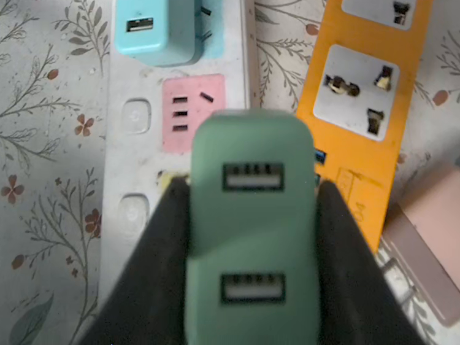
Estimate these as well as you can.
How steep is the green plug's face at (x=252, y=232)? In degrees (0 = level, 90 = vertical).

12°.

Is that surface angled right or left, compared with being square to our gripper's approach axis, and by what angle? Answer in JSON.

{"direction": "none", "degrees": 0}

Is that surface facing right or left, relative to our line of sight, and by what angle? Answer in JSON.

{"direction": "left", "degrees": 1}

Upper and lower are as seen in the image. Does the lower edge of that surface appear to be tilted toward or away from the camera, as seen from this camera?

Away.

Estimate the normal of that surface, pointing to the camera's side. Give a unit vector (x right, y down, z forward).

(-0.06, 0.17, -0.98)

